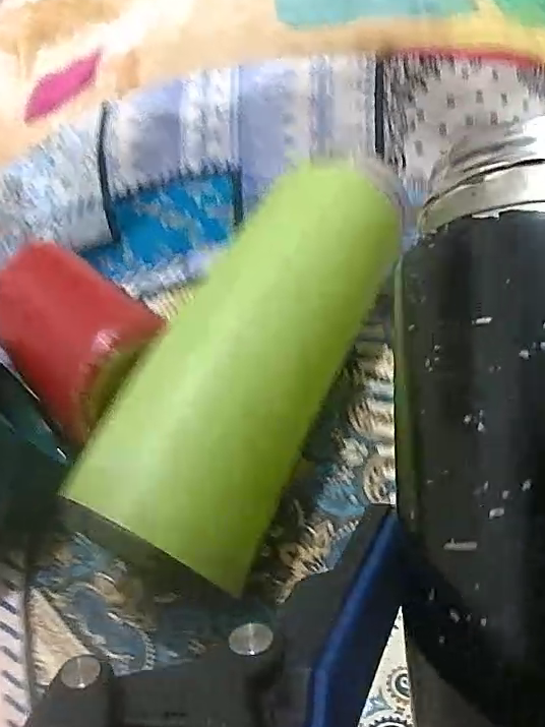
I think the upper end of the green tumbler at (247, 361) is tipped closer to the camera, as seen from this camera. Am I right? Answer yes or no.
no
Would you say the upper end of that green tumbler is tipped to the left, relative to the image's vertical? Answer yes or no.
no
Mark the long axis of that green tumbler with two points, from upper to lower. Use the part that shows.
(374, 161) and (146, 571)
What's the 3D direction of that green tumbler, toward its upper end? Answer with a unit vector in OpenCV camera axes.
x=0.44, y=-0.78, z=0.45
